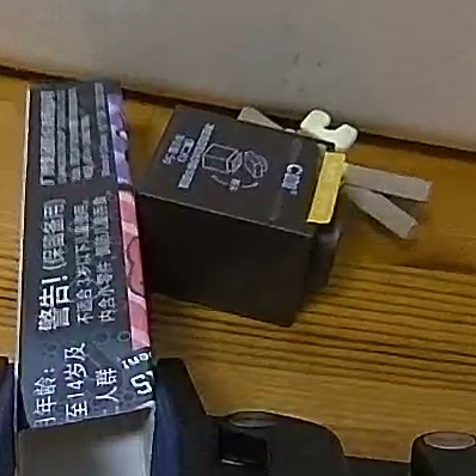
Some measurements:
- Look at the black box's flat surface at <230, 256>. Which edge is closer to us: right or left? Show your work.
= Normal (right, down, forward): (-0.23, 0.65, -0.72)
Result: Right.
